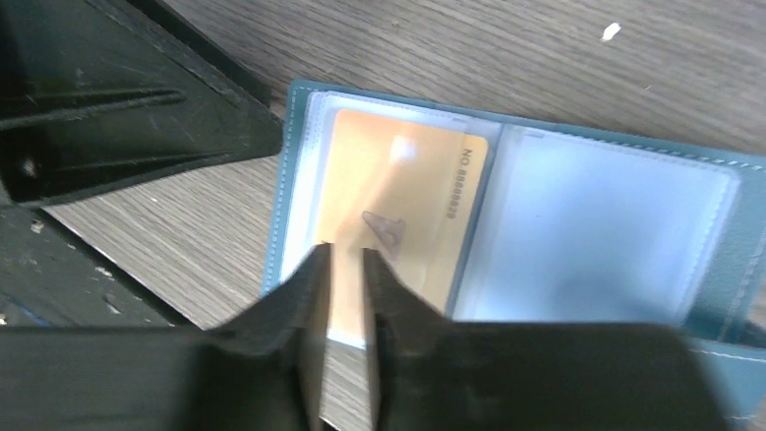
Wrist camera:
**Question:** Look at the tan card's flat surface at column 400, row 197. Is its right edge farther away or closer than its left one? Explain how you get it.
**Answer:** Normal (right, down, forward): [-0.30, 0.13, -0.94]
Result: Closer

